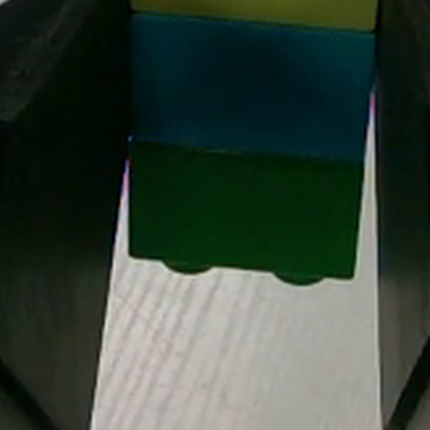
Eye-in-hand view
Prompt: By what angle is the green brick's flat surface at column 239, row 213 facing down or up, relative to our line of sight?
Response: Down by 40°.

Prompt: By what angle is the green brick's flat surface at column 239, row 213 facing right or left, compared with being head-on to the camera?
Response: Left by 5°.

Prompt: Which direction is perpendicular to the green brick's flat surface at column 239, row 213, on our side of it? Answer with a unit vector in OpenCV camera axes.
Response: x=-0.08, y=0.64, z=-0.77

